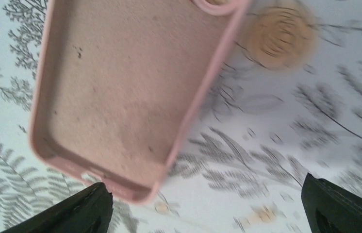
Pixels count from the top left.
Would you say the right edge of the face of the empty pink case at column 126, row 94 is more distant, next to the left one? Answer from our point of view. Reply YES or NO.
NO
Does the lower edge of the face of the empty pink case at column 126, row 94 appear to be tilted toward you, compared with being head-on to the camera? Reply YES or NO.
NO
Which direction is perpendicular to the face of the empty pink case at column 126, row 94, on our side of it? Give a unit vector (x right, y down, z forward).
[-0.20, 0.31, -0.93]
